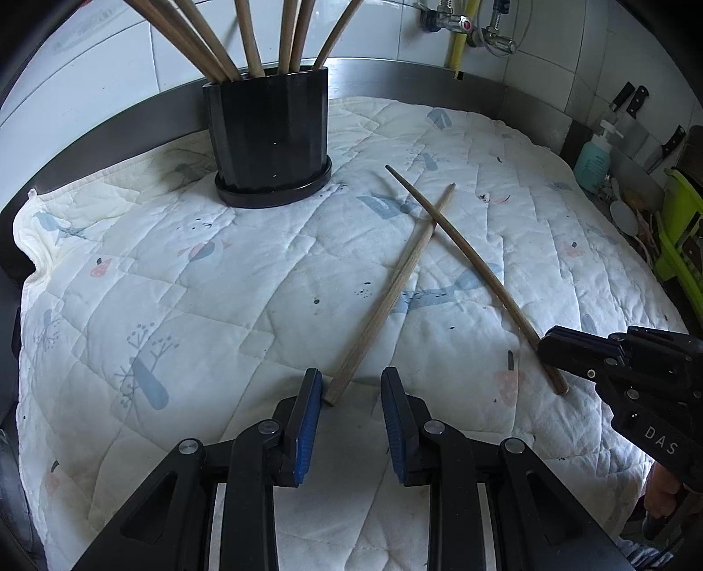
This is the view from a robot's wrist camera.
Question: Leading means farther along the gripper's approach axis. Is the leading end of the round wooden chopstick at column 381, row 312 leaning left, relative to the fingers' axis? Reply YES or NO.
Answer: NO

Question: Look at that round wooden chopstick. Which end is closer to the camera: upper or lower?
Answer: the lower end

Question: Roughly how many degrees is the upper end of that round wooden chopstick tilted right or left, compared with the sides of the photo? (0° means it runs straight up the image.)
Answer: right by 30 degrees

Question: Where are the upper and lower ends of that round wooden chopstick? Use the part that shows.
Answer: column 433, row 220 and column 327, row 403

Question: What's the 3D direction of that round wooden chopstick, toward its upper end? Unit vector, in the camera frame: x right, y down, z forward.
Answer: (0.48, -0.67, 0.57)

